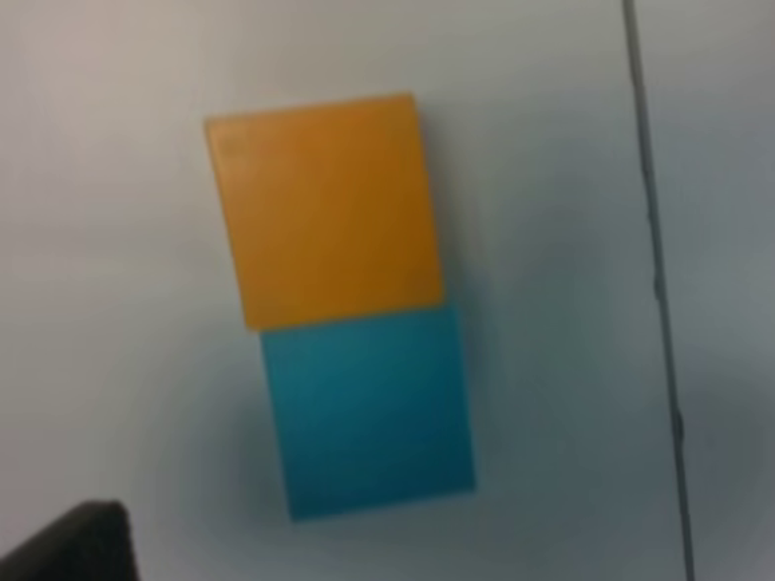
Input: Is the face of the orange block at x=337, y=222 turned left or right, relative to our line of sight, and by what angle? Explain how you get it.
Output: Normal (right, down, forward): x=0.11, y=0.16, z=-0.98
Result: 3 degrees right
